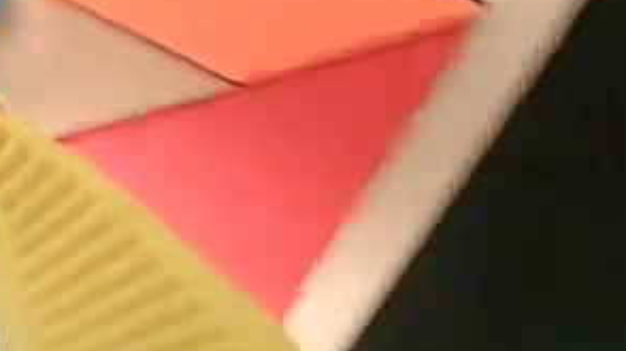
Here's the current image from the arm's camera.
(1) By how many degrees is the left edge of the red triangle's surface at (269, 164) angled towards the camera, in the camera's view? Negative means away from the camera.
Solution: 10
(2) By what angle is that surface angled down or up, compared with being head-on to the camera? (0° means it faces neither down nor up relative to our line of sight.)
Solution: 25 deg down.
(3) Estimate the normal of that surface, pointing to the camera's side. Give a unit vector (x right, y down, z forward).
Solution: x=0.19, y=0.43, z=-0.88
